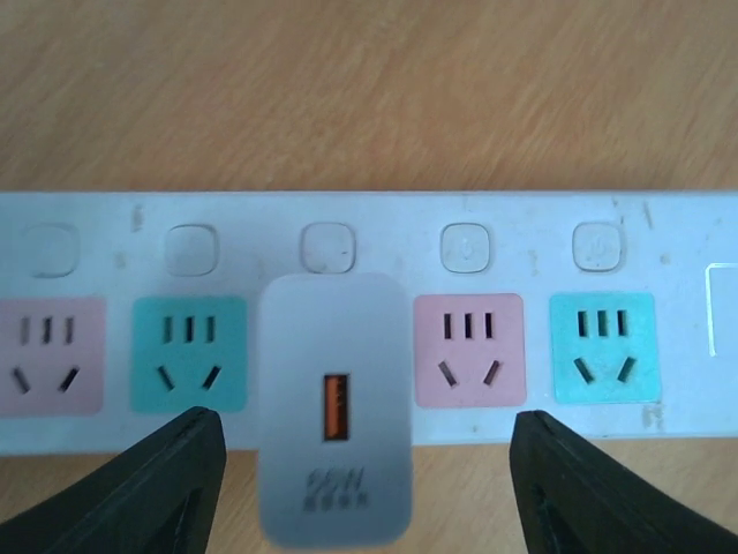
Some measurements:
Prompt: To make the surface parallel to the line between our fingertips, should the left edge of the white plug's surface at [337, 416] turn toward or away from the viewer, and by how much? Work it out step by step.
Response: Normal (right, down, forward): [0.08, -0.09, -0.99]
Line between the fingertips: [1.00, 0.01, -0.01]
Result: Turn it away from the viewer by 5 degrees

